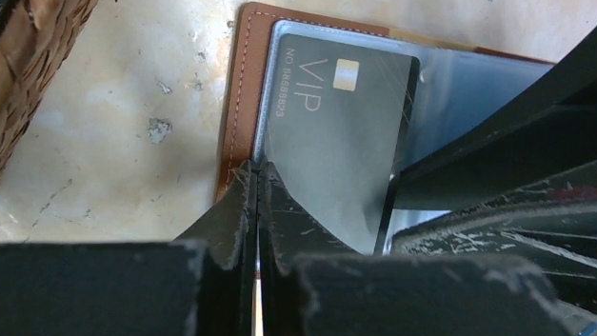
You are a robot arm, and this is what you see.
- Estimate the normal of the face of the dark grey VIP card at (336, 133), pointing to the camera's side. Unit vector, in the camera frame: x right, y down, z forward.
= (0.27, 0.21, -0.94)
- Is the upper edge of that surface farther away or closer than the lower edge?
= Closer.
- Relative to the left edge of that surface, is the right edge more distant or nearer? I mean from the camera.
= More distant.
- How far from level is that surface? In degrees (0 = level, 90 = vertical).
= 13°.
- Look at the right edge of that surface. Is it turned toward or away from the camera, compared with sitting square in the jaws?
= Away.
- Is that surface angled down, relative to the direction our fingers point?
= Nope.
